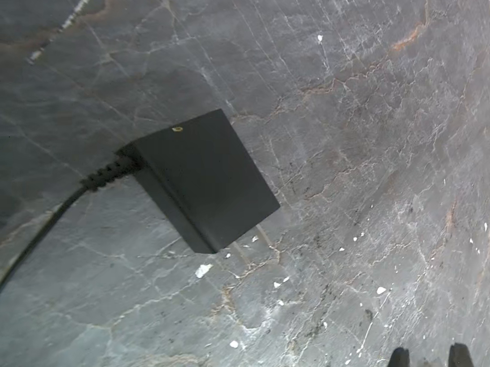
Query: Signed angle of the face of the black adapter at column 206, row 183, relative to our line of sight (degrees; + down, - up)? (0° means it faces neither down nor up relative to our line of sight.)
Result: -6
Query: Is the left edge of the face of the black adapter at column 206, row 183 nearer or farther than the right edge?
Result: Nearer
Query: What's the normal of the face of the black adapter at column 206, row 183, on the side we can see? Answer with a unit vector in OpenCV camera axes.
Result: [0.40, -0.10, -0.91]
